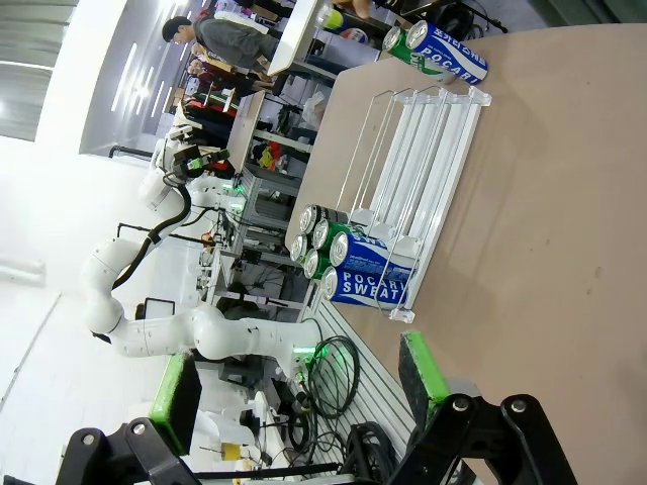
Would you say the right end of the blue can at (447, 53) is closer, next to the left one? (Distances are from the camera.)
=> No
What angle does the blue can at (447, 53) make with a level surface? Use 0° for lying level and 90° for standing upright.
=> 88°
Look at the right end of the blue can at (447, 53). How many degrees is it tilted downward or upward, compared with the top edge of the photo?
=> 32° down
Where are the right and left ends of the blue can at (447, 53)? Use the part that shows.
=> (484, 77) and (409, 30)
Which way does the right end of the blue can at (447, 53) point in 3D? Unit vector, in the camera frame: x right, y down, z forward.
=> (0.90, 0.22, 0.38)
